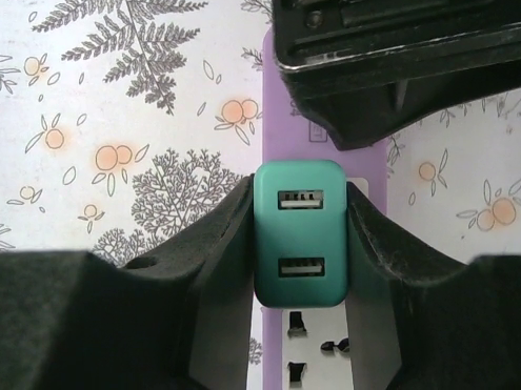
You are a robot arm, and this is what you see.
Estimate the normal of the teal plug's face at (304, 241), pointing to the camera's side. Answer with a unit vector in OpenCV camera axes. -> x=-0.15, y=-0.05, z=-0.99
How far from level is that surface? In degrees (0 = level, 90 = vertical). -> 11 degrees
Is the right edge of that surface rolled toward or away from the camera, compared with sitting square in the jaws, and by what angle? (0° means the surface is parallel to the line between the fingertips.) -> toward by 2 degrees
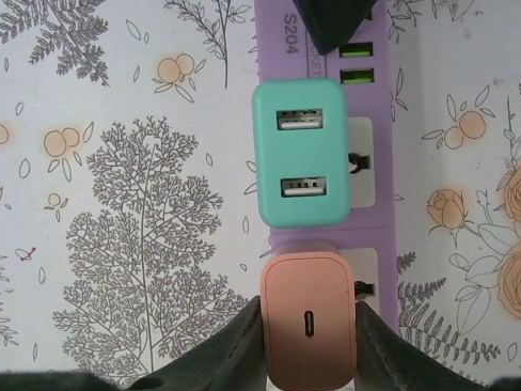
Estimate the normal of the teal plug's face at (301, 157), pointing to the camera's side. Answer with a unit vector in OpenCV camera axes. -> x=-0.09, y=-0.02, z=-1.00
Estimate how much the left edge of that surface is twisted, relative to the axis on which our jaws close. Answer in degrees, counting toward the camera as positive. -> 3
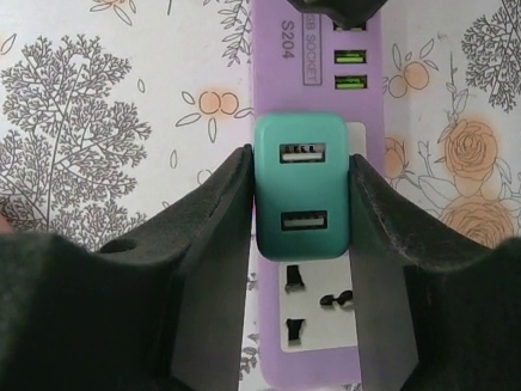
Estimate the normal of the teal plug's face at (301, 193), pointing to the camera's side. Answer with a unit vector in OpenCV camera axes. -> x=0.01, y=0.10, z=-1.00
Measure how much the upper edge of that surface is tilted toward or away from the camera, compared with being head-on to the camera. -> toward by 5 degrees
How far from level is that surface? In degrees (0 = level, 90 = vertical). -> 6 degrees
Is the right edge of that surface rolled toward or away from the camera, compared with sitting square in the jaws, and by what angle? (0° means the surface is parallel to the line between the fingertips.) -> away by 6 degrees
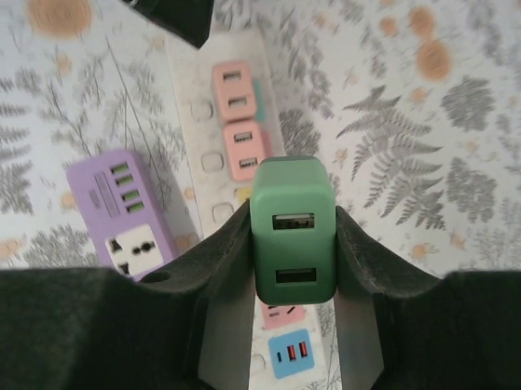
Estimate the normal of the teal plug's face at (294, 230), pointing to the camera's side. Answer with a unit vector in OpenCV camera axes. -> x=-0.09, y=0.30, z=-0.95
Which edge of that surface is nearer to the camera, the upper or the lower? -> upper
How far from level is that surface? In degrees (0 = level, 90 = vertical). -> 19 degrees
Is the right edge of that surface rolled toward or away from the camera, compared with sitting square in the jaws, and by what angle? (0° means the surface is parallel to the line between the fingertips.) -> away by 1 degree
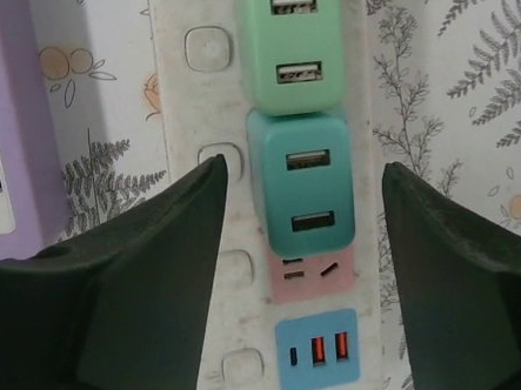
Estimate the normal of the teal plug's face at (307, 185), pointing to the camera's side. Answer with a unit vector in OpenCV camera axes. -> x=0.11, y=0.31, z=-0.95
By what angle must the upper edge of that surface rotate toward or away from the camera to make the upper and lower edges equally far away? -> turn it away from the camera by 17 degrees
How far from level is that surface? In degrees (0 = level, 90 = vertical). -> 0 degrees
